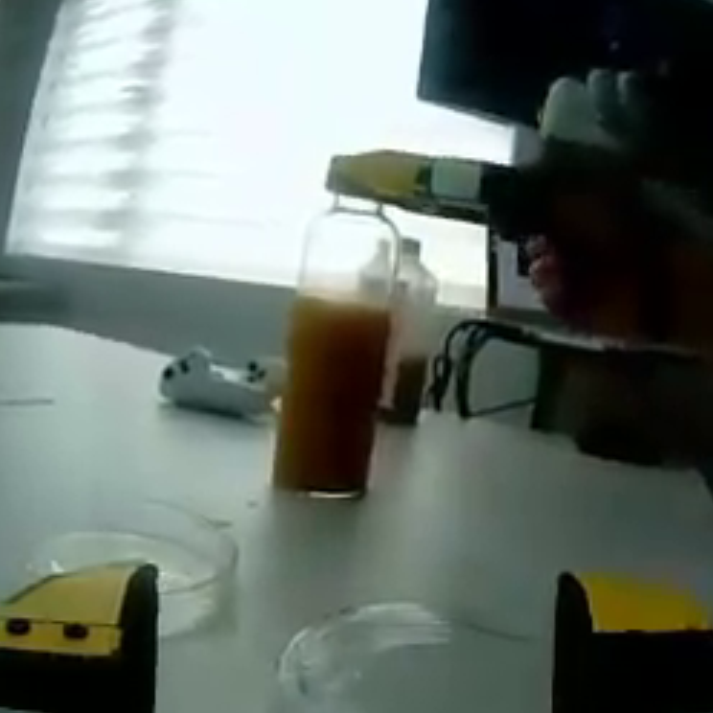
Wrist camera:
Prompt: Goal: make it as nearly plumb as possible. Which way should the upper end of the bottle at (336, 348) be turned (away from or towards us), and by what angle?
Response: 0 deg

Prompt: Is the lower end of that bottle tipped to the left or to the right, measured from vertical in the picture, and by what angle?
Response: 7 deg left

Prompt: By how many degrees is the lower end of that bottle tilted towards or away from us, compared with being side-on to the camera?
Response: 4 deg away

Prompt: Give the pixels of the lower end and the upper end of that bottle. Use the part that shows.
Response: (318, 494) and (354, 201)

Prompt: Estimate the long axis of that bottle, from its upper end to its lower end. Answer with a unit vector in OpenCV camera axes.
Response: [-0.12, 0.99, 0.08]

